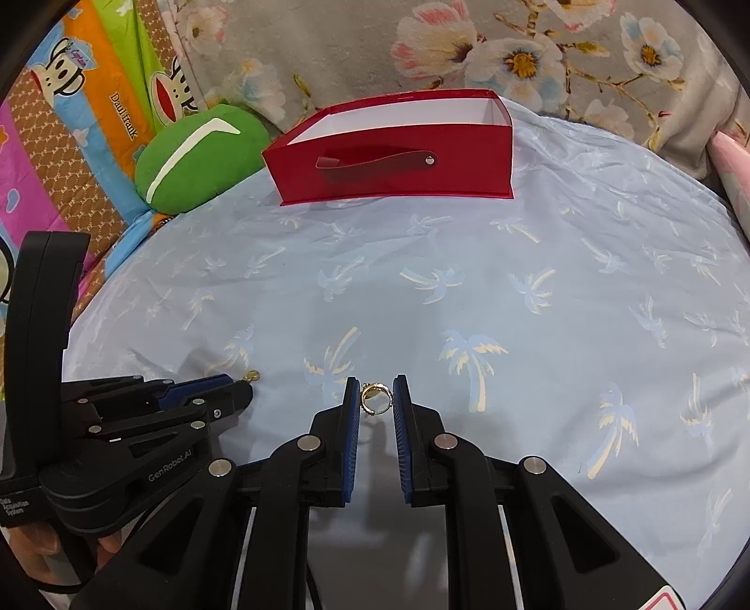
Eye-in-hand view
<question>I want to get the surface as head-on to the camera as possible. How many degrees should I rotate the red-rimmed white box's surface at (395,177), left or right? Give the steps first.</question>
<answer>Normal (right, down, forward): x=-0.26, y=0.76, z=-0.59
Result: Turn it right by 14°.</answer>
